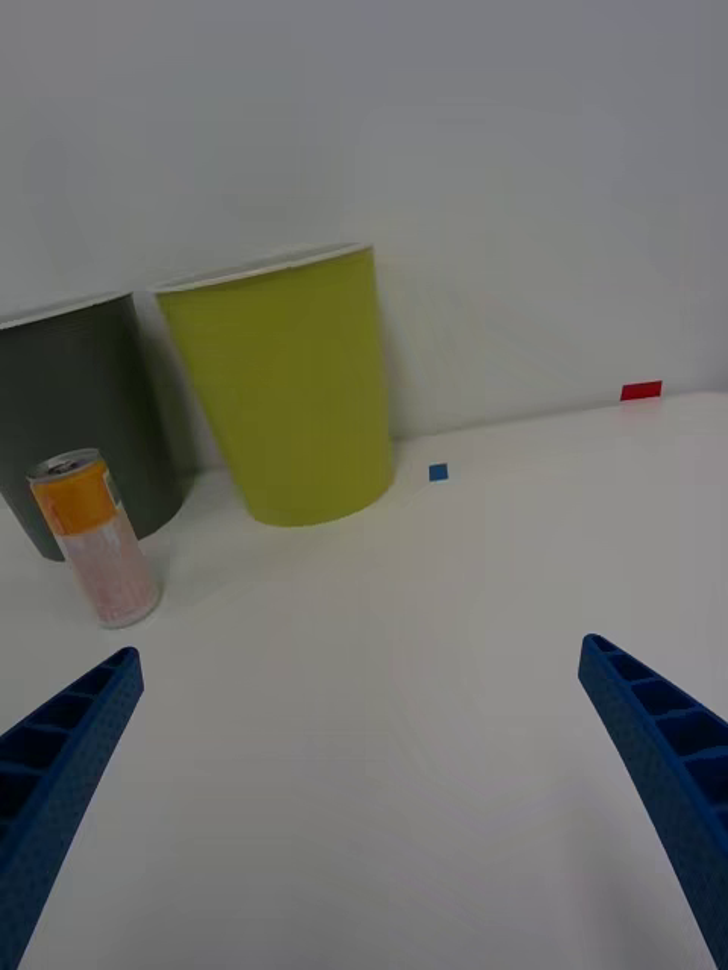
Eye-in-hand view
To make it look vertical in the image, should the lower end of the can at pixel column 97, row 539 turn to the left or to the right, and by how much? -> Turn it to the left by 24 deg
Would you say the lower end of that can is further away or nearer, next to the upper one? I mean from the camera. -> Further away
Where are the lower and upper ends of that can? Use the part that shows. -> column 134, row 621 and column 59, row 455
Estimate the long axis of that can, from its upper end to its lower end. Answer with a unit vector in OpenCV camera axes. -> x=0.19, y=0.89, z=0.42
